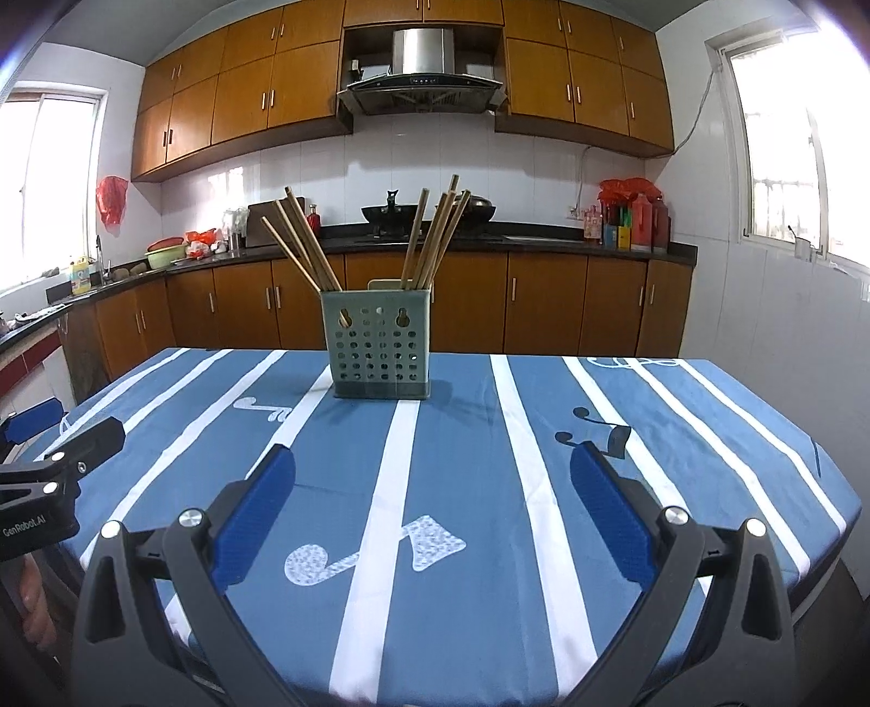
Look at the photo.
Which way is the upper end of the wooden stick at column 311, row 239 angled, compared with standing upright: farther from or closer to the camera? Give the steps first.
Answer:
Ends: upper column 285, row 187; lower column 338, row 292
Axis, lower to upper (right, down, forward): (-0.27, -0.69, -0.68)
Up: (0.01, -0.93, -0.36)
Result: Closer.
